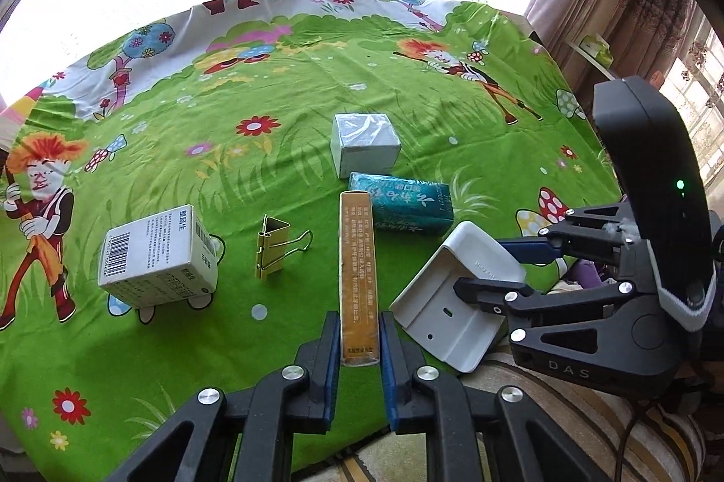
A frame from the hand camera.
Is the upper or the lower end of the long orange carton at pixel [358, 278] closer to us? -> Lower
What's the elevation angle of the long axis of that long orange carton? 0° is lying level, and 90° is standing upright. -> 2 degrees
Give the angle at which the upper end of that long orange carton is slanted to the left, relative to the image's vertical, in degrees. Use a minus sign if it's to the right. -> 1
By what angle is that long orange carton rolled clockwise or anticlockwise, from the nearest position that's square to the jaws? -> 1 degree anticlockwise
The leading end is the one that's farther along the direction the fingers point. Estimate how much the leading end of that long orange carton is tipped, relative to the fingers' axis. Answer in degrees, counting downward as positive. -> -48
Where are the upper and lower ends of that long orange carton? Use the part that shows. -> [356, 190] and [359, 366]
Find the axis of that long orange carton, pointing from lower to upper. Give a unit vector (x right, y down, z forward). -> (-0.03, -0.89, 0.46)
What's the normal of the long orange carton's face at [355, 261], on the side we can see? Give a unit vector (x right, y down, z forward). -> (0.01, -0.44, -0.90)
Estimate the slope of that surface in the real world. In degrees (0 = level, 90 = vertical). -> 8 degrees
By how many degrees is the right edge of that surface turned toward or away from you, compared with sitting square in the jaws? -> 1 degree toward
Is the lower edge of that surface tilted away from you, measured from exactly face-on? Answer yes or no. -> No
